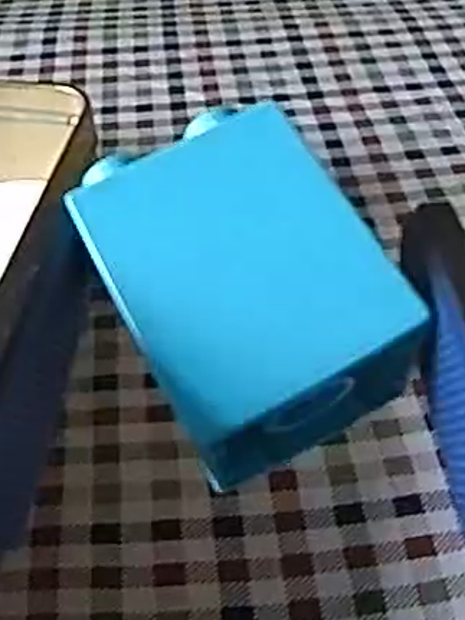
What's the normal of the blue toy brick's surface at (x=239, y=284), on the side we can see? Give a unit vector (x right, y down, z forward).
x=-0.07, y=-0.36, z=-0.93
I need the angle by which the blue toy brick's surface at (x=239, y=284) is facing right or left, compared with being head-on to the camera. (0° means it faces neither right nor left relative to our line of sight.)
Left by 4°
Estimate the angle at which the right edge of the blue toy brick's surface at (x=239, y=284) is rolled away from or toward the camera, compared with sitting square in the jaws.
Toward by 5°
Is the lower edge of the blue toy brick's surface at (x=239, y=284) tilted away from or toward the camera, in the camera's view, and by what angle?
Toward by 23°
